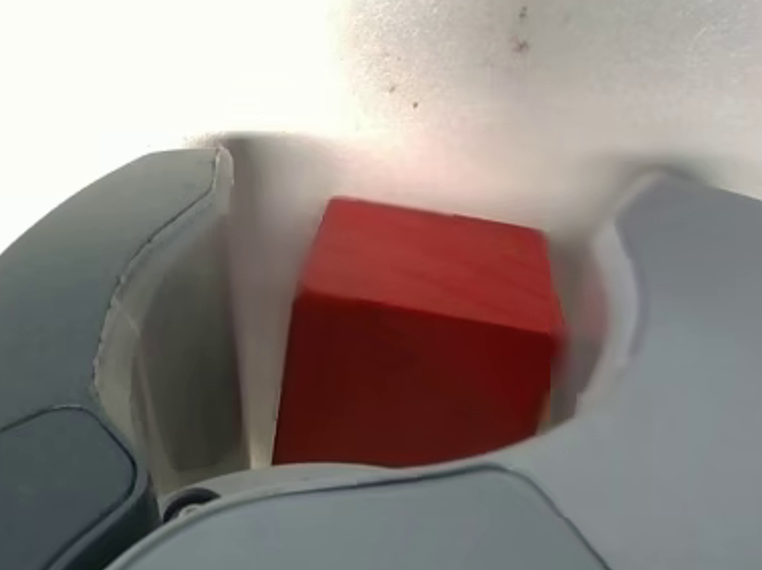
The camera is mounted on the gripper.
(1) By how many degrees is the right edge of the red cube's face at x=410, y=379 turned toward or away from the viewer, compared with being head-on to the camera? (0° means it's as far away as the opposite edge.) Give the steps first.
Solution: Normal (right, down, forward): x=-0.07, y=0.37, z=-0.93
Result: 3 degrees toward
